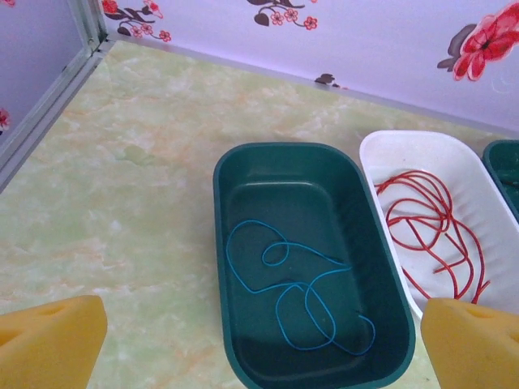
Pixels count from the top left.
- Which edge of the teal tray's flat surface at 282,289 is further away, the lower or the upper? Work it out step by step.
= Normal (right, down, forward): [0.15, -0.52, -0.84]
Result: the upper edge
